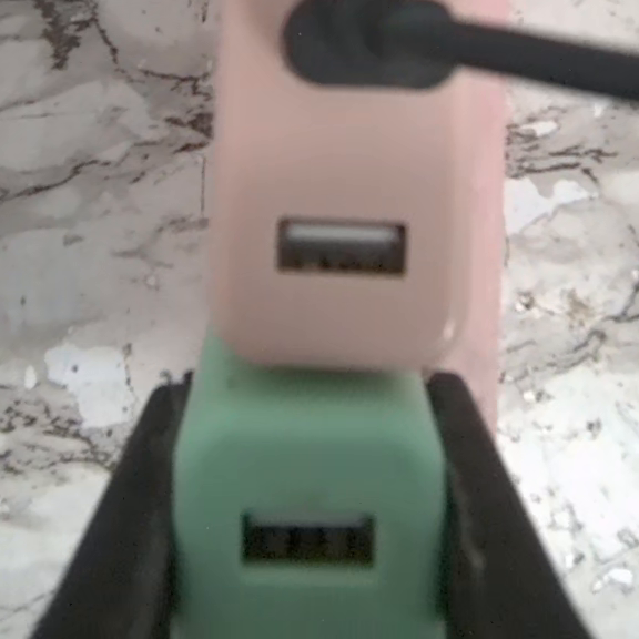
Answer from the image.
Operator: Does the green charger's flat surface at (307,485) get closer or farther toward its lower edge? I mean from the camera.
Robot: Farther
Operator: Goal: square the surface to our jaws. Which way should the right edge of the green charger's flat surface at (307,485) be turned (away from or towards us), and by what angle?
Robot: Turn it towards us by 1°
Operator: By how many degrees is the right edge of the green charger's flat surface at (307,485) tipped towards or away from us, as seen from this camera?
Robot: Away by 3°
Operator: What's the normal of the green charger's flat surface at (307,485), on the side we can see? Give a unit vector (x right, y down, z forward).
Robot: (0.06, 0.39, -0.92)
